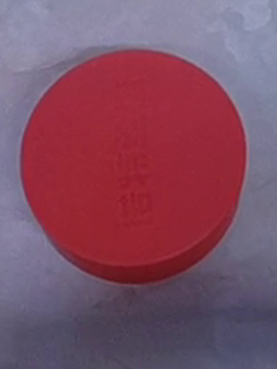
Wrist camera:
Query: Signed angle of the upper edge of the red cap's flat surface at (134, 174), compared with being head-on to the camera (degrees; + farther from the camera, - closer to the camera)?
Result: 21
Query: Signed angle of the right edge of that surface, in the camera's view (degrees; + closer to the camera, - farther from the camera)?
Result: 4
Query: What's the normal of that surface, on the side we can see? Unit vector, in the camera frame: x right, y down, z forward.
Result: [-0.06, -0.34, -0.94]
